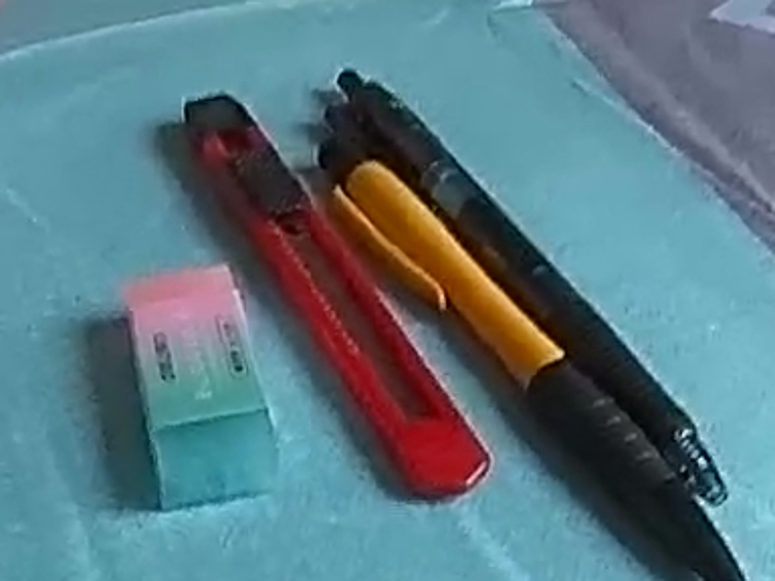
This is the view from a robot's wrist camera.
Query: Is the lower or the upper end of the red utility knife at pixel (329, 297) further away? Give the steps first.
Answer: Ends: upper (192, 102); lower (464, 494)
Axis, lower to upper (right, down, forward): [-0.44, -0.61, 0.65]
Result: The upper end.
